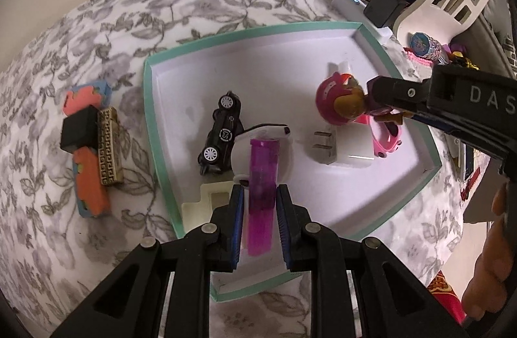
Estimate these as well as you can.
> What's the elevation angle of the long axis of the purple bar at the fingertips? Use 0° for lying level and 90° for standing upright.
5 deg
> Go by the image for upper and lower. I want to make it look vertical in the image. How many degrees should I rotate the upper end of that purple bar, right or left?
turn it left by 3 deg
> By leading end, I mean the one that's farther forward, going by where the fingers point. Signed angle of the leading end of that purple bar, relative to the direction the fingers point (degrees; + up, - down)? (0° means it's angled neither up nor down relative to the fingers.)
62
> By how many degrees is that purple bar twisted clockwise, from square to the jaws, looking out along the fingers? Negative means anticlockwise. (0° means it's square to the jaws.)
4
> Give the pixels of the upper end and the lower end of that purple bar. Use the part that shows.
(265, 139) and (258, 256)
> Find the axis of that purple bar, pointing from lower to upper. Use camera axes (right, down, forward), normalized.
x=0.06, y=-0.99, z=0.08
